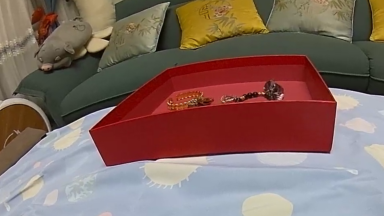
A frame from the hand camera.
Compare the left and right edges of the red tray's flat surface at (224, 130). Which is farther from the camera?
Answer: left
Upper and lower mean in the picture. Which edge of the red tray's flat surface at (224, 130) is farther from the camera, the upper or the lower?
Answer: lower
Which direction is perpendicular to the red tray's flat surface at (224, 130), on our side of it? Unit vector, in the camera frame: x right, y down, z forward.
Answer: [-0.27, 0.39, -0.88]
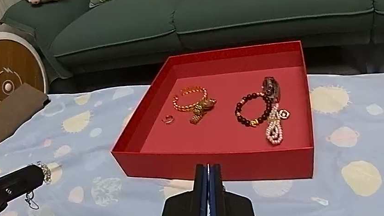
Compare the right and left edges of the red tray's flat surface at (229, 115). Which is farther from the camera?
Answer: left
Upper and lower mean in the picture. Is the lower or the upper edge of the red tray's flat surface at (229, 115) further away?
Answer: upper
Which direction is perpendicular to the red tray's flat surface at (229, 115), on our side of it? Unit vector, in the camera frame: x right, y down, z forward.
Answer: [-0.29, -0.76, -0.59]
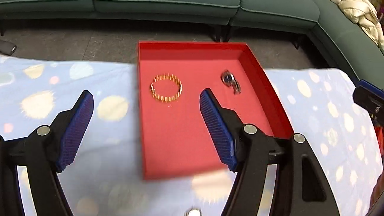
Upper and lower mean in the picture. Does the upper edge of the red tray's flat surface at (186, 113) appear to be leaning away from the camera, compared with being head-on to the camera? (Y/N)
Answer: Y
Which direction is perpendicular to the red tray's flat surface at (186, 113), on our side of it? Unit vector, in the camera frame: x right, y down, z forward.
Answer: [0.25, -0.50, -0.83]
